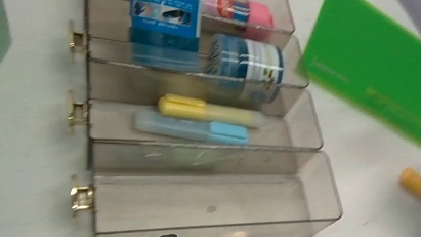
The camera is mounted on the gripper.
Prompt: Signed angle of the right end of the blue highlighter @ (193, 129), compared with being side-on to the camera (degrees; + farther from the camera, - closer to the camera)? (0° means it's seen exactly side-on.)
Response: 3

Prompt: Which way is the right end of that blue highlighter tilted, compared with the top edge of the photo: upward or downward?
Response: down

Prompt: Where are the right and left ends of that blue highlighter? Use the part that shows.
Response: (248, 138) and (134, 120)

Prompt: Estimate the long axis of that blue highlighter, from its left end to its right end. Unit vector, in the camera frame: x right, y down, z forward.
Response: x=0.98, y=0.15, z=0.09

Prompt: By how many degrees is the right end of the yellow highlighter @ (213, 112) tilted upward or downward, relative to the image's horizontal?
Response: 9° down

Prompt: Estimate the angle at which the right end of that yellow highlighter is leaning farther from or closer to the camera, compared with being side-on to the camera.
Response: 22° farther

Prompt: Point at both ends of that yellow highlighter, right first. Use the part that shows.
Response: (264, 121) and (158, 103)

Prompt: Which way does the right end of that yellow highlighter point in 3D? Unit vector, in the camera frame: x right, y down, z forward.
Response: x=0.92, y=0.13, z=0.37

